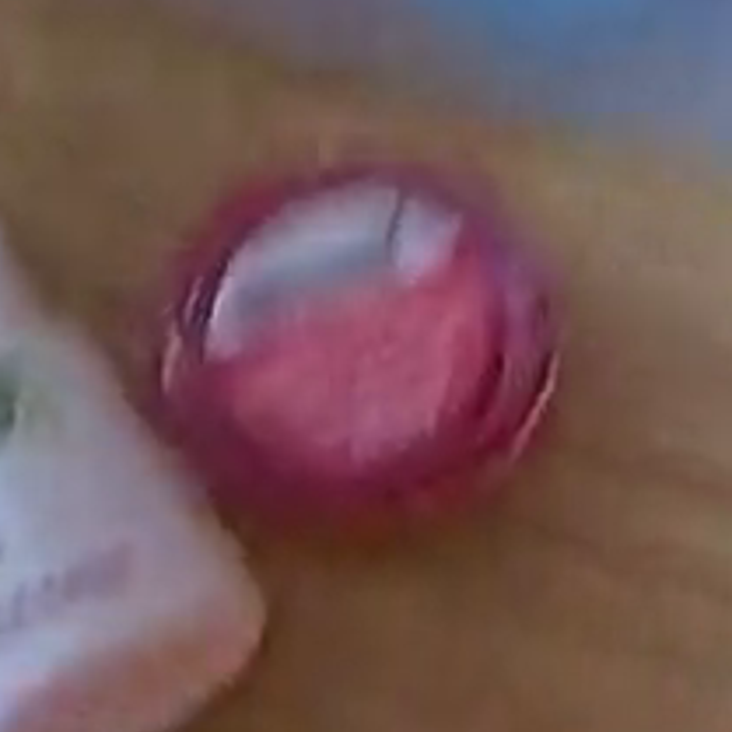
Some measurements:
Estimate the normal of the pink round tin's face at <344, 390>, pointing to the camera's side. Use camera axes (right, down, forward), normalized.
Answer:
(-0.07, -0.40, -0.92)
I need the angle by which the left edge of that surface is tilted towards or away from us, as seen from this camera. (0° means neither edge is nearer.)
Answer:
Away by 5°.
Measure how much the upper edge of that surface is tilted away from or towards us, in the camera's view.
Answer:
Away by 23°.
